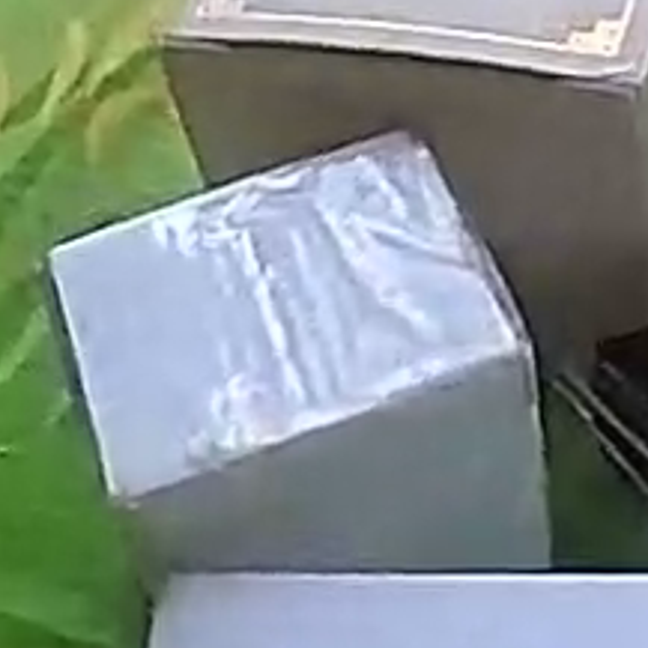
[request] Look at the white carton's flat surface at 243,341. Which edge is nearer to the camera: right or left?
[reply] The right edge.
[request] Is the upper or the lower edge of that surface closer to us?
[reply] The lower edge.
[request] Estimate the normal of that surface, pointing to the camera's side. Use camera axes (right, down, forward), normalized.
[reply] [-0.19, -0.59, -0.78]
